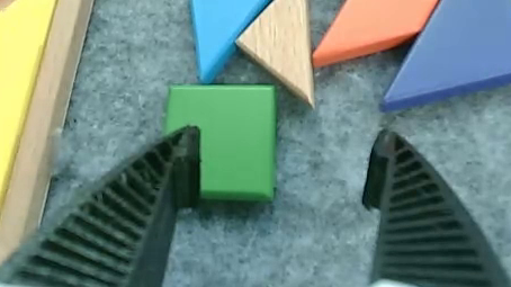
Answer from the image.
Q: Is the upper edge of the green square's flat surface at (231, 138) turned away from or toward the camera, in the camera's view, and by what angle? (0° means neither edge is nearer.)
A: 14 deg away.
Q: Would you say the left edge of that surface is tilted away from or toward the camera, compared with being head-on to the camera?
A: Away.
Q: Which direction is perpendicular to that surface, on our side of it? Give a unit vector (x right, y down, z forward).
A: [-0.13, -0.23, -0.96]
